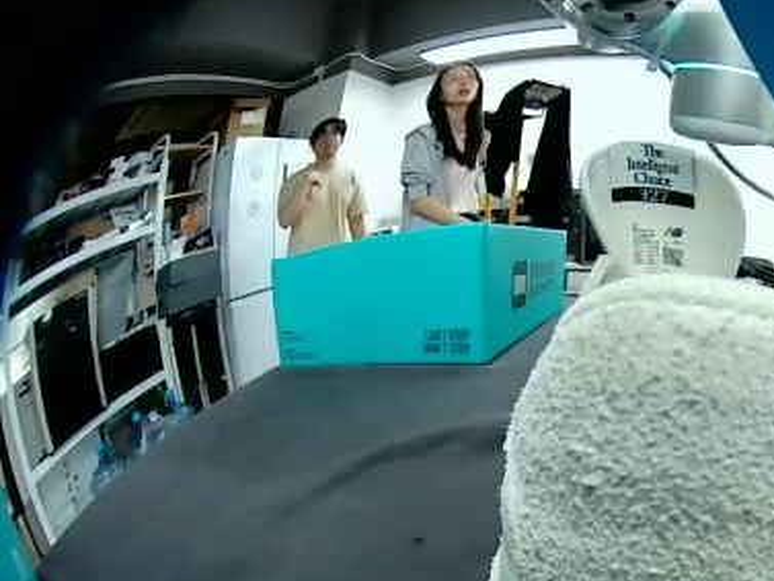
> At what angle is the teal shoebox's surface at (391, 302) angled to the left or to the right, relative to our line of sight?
33° left.
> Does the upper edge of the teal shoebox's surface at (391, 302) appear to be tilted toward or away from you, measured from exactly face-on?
Toward.
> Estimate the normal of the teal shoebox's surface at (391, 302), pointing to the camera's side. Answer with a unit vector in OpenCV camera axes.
[-0.55, 0.13, -0.82]
